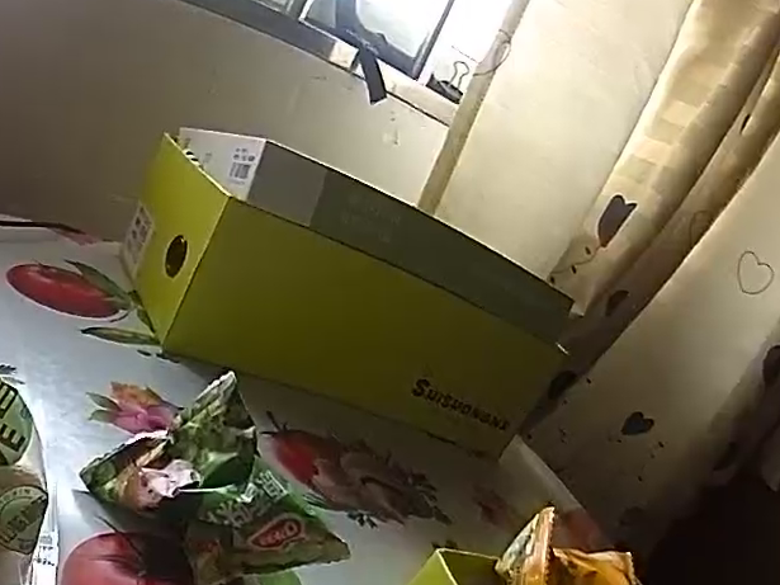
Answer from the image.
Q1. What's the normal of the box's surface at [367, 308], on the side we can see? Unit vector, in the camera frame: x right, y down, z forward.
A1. x=0.41, y=0.44, z=-0.80

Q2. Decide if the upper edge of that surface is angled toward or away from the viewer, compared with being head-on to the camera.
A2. toward

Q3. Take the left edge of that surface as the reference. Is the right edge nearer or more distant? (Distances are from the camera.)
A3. more distant

